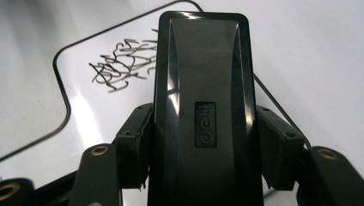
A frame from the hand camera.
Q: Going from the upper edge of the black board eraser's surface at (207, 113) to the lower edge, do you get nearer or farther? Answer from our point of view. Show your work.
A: Normal (right, down, forward): x=-0.03, y=-0.22, z=-0.97
Result: nearer
